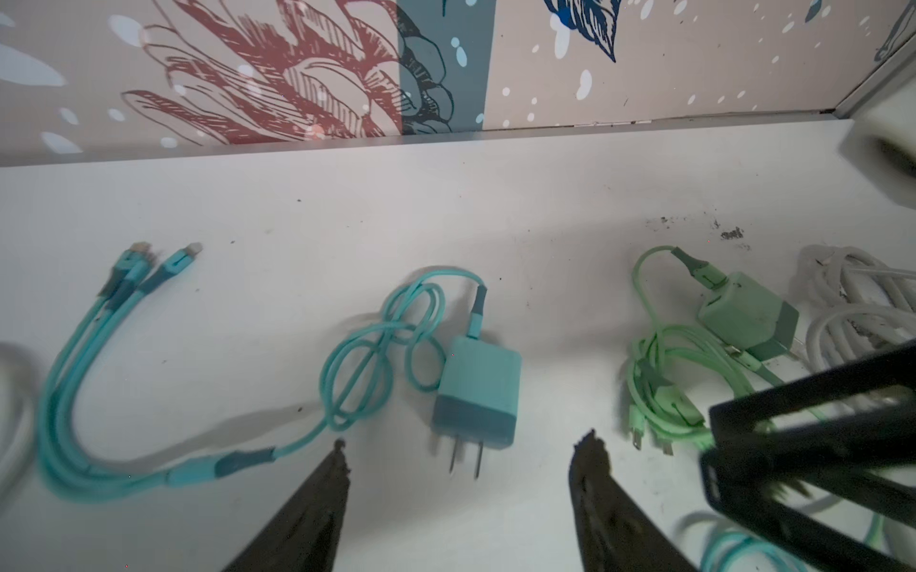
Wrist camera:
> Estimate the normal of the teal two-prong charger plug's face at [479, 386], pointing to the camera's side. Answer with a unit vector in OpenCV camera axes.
(0.13, -0.52, -0.85)
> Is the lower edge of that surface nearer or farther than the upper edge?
Nearer.
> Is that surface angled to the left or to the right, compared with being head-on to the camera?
To the right.
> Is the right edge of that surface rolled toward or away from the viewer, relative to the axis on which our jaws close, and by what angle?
7 degrees away from the viewer.
